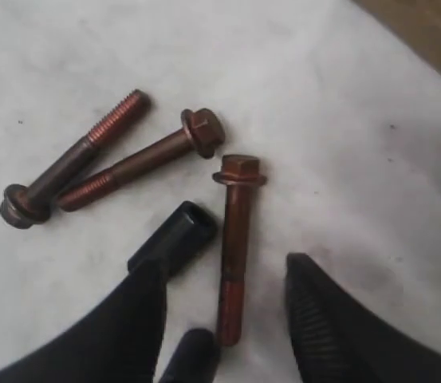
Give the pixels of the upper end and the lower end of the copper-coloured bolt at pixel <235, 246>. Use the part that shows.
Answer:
<242, 155> and <228, 346>
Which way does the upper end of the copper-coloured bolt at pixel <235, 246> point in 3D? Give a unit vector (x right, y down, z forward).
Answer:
(0.07, -0.99, -0.15)
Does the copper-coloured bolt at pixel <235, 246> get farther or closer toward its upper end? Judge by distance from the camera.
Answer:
closer
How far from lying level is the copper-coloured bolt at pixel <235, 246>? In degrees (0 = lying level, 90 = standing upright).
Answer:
3°
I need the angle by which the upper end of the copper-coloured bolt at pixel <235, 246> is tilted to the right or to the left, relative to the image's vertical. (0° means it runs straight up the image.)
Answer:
right by 4°
